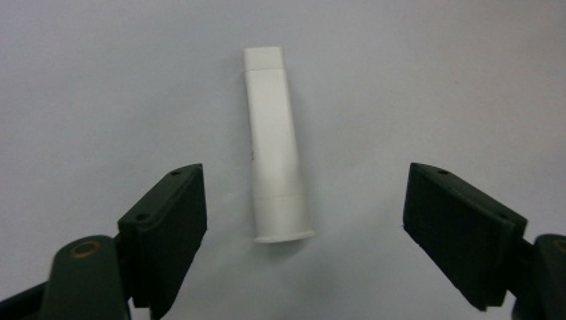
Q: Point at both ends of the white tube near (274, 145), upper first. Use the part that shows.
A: (263, 46) and (286, 241)
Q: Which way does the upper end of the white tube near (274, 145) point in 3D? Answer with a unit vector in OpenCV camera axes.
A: (-0.12, -0.97, 0.19)
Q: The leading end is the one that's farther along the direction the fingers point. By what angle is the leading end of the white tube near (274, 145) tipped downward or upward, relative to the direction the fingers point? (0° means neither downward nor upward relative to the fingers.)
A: Upward by 61 deg.
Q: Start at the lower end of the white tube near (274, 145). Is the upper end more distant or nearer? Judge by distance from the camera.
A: More distant.
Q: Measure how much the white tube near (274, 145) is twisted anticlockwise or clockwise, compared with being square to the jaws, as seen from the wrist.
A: Anticlockwise by 8 deg.
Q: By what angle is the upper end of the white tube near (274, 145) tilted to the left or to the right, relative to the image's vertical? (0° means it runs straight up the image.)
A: To the left by 7 deg.
